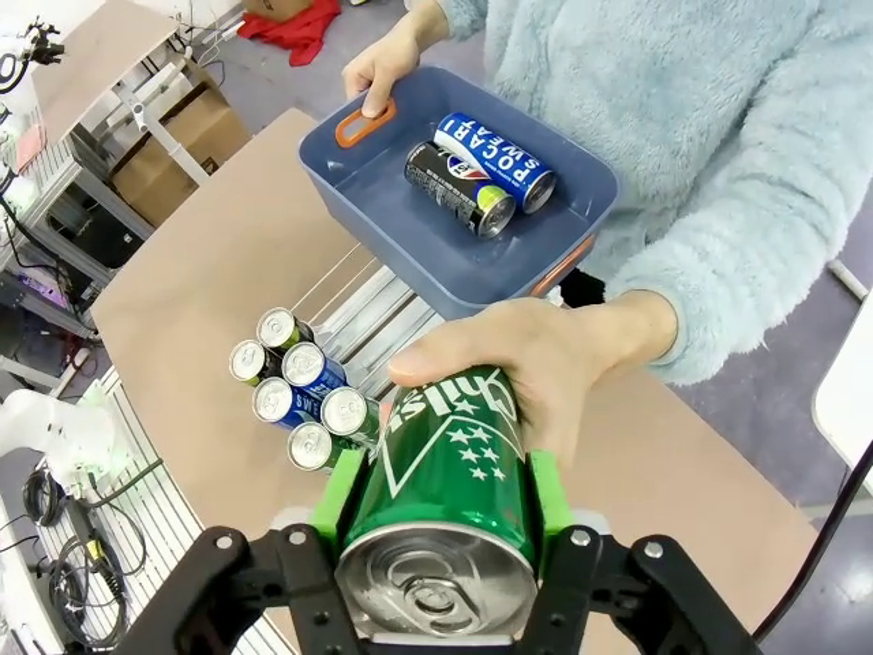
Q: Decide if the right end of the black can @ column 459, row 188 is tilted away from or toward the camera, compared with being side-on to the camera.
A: Toward
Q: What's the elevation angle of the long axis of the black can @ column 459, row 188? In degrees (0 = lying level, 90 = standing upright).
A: 4°
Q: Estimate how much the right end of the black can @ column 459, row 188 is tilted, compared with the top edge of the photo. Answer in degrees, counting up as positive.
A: -36
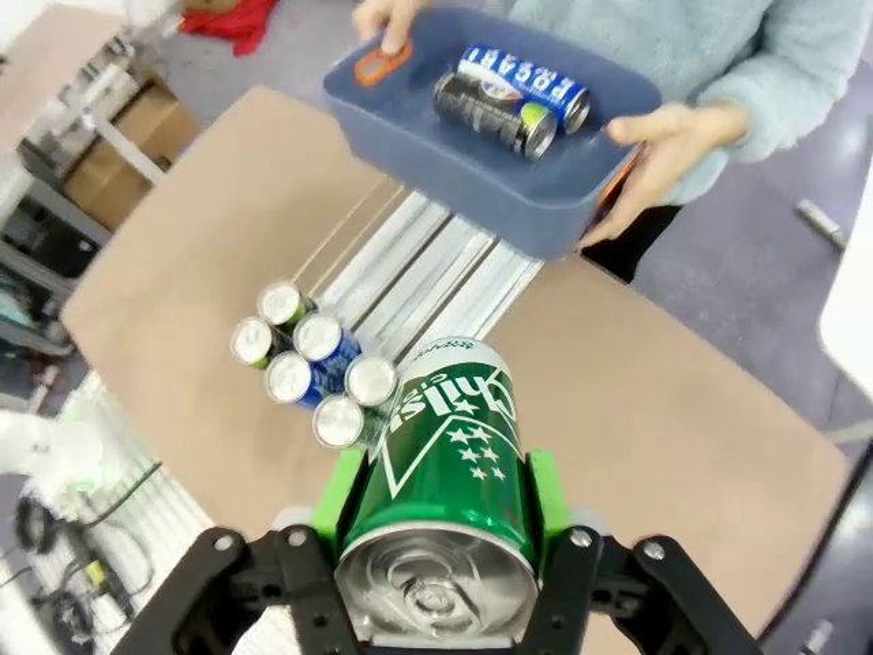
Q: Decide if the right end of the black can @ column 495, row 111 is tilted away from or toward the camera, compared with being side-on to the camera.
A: Toward
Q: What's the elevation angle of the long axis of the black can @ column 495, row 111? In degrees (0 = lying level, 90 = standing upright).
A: 1°
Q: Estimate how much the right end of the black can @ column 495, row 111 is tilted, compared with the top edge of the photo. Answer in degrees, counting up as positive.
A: -24
